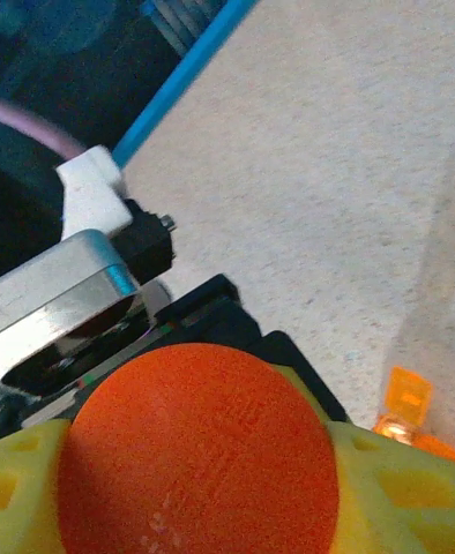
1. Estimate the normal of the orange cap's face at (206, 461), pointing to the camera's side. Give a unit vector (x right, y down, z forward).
[0.06, -0.50, -0.86]
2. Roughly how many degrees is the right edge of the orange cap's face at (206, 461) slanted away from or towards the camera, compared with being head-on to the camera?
away by 1 degree
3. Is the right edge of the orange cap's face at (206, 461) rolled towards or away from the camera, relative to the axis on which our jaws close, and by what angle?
0 degrees
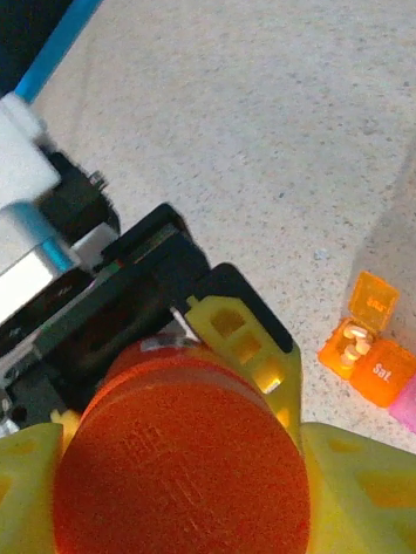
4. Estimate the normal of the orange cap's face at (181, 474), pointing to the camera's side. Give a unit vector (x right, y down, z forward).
[0.09, -0.08, -0.99]
